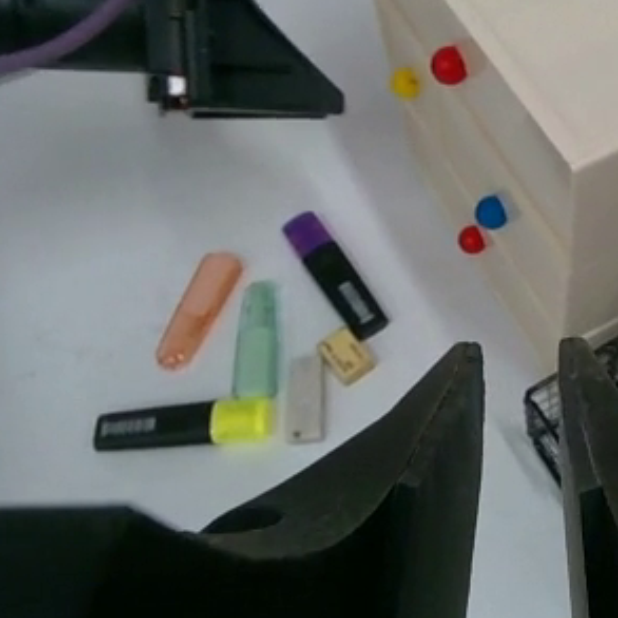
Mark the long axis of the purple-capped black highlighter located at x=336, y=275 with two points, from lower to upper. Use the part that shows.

x=376, y=332 and x=294, y=217

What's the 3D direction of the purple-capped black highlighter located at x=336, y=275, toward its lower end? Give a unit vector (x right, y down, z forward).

x=0.49, y=0.74, z=-0.47

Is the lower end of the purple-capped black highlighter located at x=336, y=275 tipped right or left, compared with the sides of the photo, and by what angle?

right by 35°

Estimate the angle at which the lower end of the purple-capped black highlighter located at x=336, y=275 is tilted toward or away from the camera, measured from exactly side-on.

toward the camera by 29°

